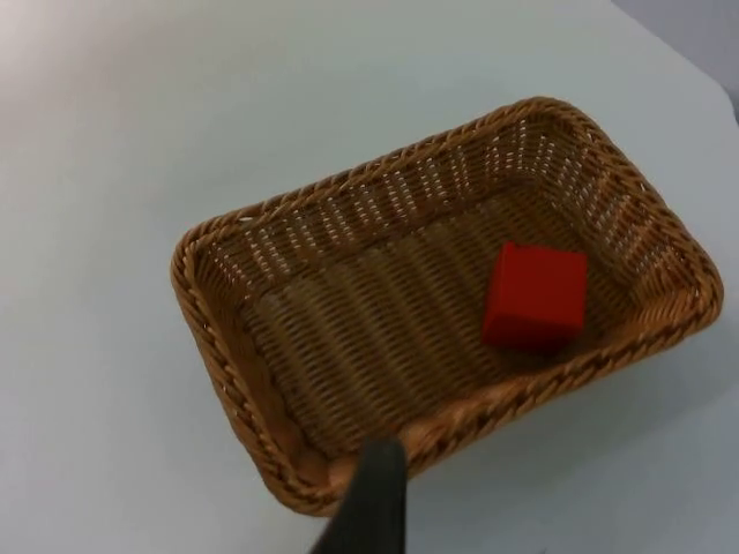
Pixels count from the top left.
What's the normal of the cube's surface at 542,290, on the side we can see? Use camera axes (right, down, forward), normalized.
[0.04, -0.49, -0.87]
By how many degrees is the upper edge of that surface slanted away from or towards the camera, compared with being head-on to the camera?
29° away from the camera
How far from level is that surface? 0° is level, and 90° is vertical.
2°
